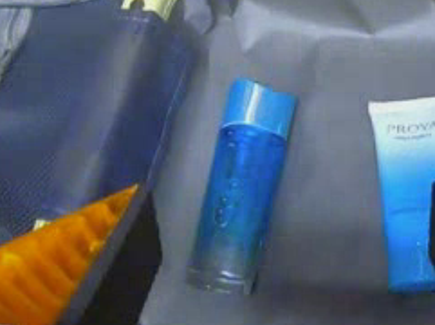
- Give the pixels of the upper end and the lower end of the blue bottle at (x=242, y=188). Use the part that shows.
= (x=266, y=81) and (x=217, y=293)
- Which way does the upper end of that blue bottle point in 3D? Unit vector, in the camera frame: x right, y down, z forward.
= (0.21, -0.95, 0.24)
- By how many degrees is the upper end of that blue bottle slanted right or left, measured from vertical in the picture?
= 13 degrees right
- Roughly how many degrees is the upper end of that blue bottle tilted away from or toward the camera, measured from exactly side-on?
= 12 degrees away
